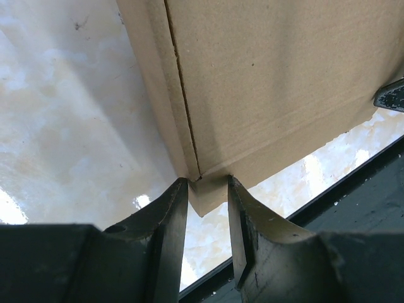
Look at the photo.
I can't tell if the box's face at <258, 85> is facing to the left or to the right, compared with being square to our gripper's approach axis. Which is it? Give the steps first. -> Normal (right, down, forward): x=0.48, y=0.57, z=-0.67
Fingers: x=0.02, y=-0.76, z=0.65
Result: right
